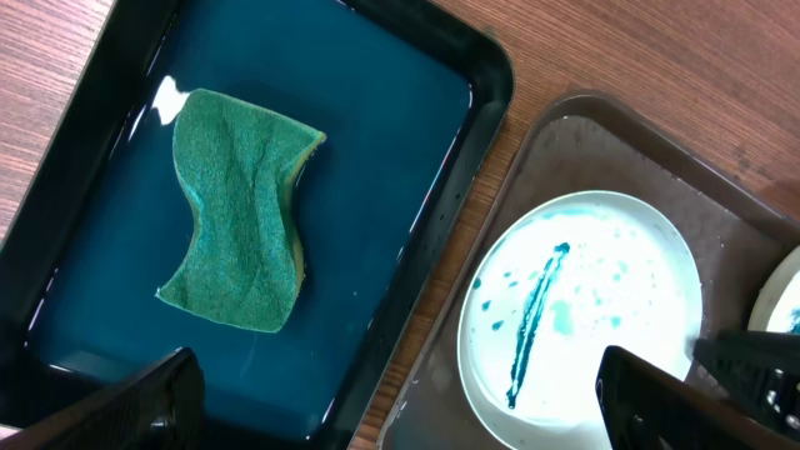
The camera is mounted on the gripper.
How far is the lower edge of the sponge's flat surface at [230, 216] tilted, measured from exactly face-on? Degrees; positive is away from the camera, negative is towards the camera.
7

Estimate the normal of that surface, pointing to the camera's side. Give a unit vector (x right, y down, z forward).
(0.21, 0.14, -0.97)

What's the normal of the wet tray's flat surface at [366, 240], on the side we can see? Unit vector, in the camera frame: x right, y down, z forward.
(0.22, 0.10, -0.97)

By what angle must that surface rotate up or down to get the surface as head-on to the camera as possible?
Turn it up by 8 deg.

